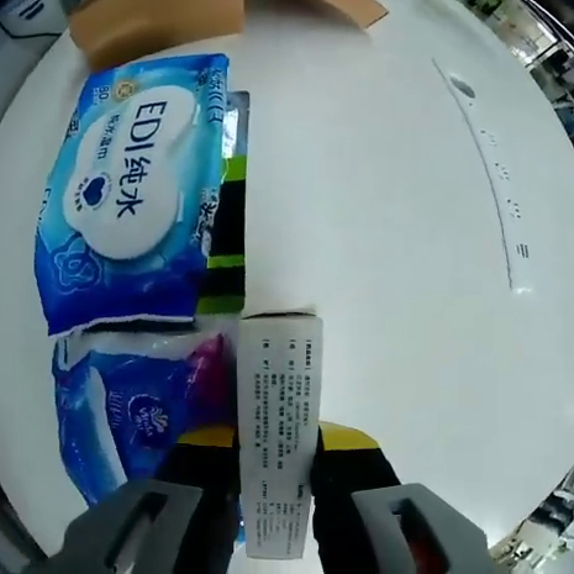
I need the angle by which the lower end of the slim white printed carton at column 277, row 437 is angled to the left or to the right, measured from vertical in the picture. Left by 2 degrees
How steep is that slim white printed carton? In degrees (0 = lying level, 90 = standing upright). 6 degrees
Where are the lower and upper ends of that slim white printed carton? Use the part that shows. column 273, row 559 and column 281, row 312
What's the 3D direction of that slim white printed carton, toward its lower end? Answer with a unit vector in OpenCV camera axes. (-0.02, 0.98, -0.20)
